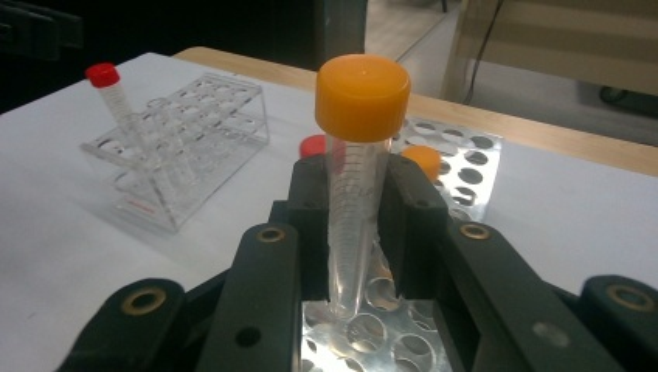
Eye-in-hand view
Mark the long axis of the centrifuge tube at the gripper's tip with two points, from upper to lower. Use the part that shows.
[370, 55] and [341, 318]

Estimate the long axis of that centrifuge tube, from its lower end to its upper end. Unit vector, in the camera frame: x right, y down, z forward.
x=0.02, y=-0.72, z=-0.69

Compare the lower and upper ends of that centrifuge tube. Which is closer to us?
Upper

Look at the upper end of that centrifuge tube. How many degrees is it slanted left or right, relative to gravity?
Right by 2°

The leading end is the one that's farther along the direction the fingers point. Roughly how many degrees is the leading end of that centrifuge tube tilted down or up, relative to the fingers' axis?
Down by 64°

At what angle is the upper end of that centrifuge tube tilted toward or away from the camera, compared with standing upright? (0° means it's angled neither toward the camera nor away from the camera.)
Toward by 1°

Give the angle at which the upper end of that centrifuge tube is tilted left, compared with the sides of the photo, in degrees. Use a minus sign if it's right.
-6

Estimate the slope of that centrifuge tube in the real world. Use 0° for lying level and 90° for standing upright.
88°

